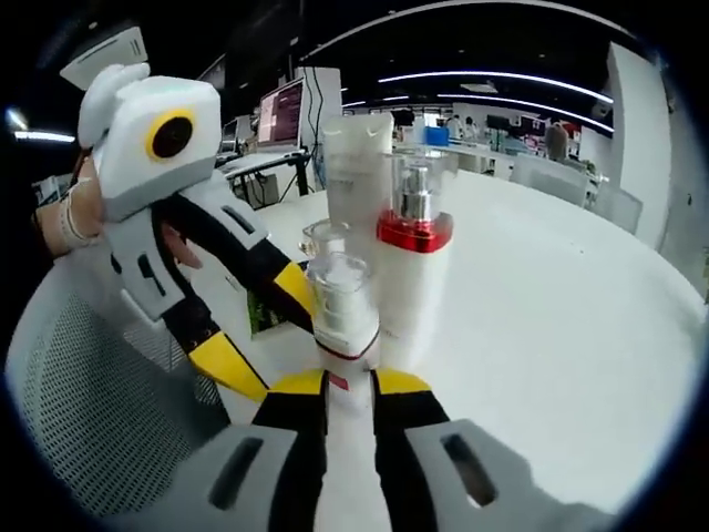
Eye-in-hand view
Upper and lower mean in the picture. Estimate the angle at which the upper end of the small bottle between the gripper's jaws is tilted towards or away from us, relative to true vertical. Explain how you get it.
Ends: upper (341, 251); lower (353, 408)
Axis, lower to upper (right, down, forward): x=-0.04, y=-0.88, z=-0.47
Up: x=-0.06, y=-0.84, z=-0.54
Result: Away by 4°

